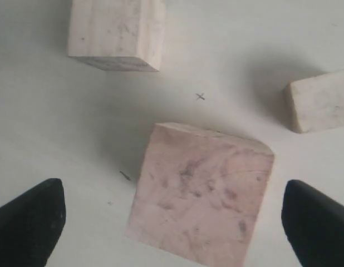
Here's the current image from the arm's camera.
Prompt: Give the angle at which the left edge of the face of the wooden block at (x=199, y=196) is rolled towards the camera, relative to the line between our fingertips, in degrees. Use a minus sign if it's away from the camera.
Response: -16

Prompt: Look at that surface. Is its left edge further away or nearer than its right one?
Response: Further away.

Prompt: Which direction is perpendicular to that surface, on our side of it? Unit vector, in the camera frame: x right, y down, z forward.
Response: x=-0.26, y=0.05, z=-0.97

